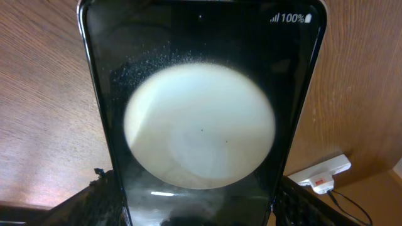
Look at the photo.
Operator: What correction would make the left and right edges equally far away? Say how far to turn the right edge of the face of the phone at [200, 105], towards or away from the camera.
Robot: turn it towards the camera by 1 degree
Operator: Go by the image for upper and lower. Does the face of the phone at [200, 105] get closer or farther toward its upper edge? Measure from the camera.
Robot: closer
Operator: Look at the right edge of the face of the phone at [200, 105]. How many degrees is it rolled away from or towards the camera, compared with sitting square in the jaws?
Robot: away by 1 degree
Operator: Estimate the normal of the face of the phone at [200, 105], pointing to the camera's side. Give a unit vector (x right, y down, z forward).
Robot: (0.02, 0.44, -0.90)
